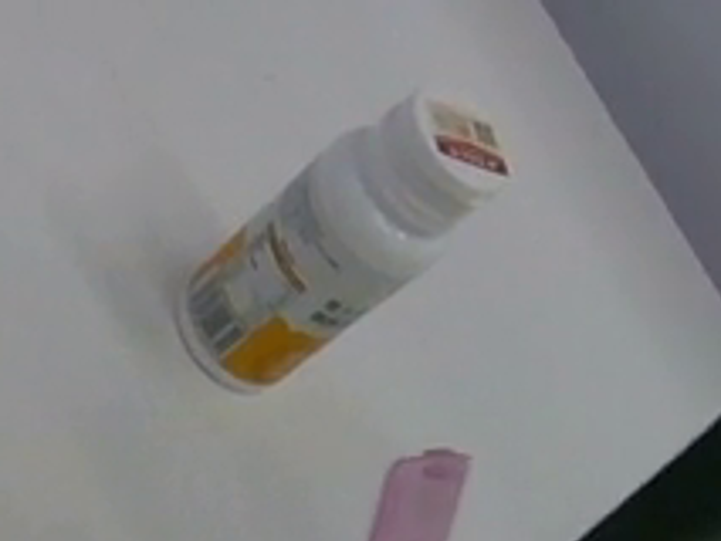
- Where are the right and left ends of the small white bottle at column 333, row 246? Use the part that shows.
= column 481, row 112 and column 200, row 365
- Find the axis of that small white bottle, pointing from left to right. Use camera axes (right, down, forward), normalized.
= x=0.69, y=-0.57, z=-0.45
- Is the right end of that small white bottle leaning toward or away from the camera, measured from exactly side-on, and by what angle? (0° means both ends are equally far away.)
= 27° toward.
